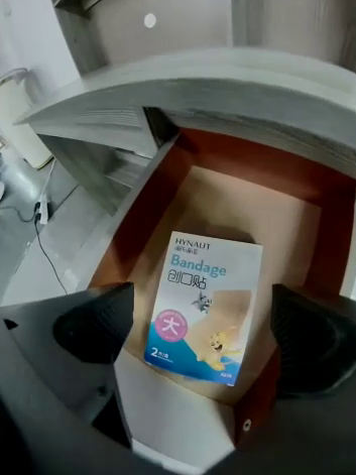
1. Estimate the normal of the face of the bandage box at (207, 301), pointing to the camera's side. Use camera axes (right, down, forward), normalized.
(-0.30, -0.15, -0.94)
